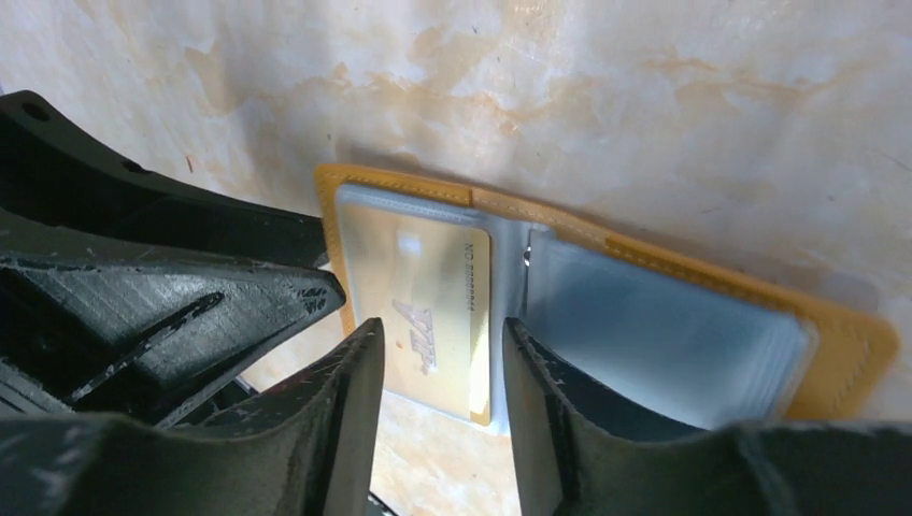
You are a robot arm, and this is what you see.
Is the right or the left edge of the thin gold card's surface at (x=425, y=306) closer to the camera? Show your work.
Normal (right, down, forward): (-0.48, 0.46, -0.75)
Result: Right
